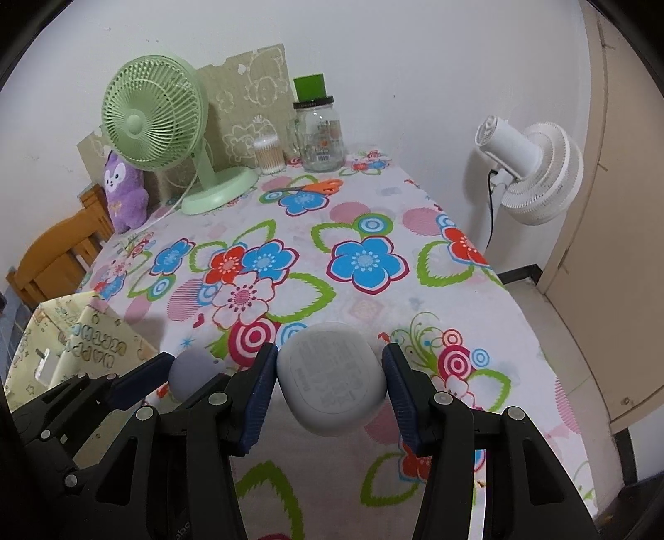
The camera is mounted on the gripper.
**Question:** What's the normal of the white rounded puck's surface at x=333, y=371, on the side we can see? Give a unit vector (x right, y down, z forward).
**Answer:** (-0.06, -0.66, -0.75)

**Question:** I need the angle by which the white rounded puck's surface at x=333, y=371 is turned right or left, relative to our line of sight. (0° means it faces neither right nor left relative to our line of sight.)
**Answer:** 3 degrees left

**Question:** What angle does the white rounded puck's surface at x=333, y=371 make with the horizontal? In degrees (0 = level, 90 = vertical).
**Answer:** 7 degrees

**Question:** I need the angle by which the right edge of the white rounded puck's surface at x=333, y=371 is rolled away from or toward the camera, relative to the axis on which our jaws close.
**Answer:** 4 degrees toward the camera

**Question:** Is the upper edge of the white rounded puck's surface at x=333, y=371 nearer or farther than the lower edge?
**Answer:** Farther

